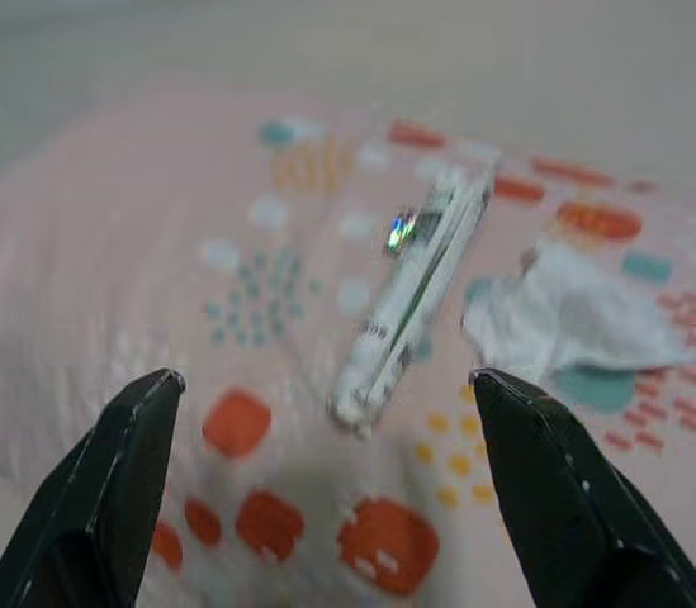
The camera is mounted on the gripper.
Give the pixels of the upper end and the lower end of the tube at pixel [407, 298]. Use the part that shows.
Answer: [471, 162] and [345, 426]
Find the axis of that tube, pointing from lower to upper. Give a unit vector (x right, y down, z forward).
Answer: [0.41, -0.73, 0.55]
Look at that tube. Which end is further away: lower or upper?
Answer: the upper end
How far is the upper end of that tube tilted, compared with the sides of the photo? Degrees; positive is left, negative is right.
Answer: -26
